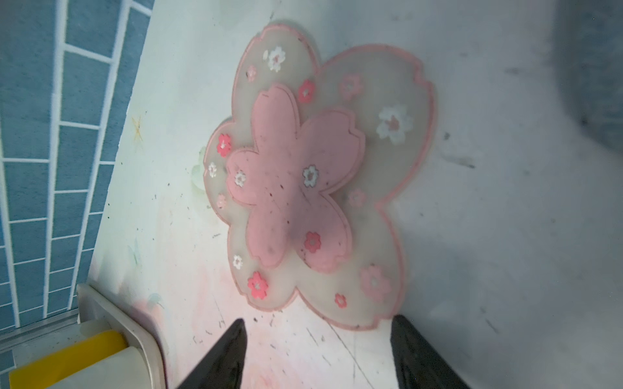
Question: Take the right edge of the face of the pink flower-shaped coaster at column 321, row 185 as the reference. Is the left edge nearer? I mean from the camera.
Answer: no

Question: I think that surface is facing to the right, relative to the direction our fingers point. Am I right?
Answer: no

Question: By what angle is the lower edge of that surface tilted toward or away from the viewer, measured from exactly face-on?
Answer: 2 degrees away

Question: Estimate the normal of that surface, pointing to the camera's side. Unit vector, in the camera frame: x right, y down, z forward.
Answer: x=-0.57, y=0.06, z=-0.82

